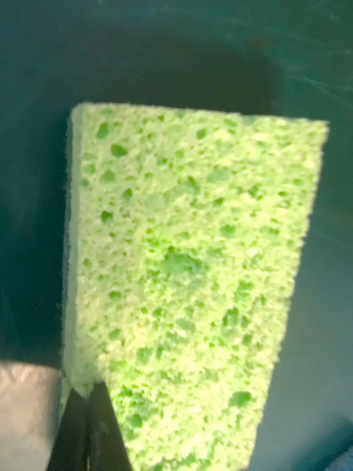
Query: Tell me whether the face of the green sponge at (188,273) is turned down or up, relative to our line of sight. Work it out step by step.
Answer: Normal (right, down, forward): x=0.45, y=0.25, z=-0.85
Result: Down.
